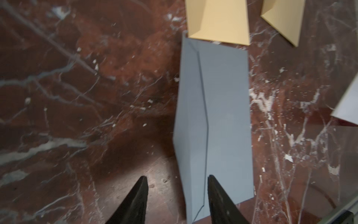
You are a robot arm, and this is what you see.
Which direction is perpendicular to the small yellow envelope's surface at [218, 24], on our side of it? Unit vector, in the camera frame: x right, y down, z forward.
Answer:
(0.39, -0.01, -0.92)
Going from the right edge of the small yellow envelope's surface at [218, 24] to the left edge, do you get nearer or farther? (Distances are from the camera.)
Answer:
nearer
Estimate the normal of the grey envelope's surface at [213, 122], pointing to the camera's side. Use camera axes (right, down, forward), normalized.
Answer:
(0.39, -0.02, -0.92)
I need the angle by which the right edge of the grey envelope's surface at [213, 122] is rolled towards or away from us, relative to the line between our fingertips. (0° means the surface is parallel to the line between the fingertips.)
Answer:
away from us by 22 deg
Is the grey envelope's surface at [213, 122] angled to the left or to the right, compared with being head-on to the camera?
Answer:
to the right
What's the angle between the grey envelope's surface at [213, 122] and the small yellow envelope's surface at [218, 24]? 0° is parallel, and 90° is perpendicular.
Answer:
0 deg
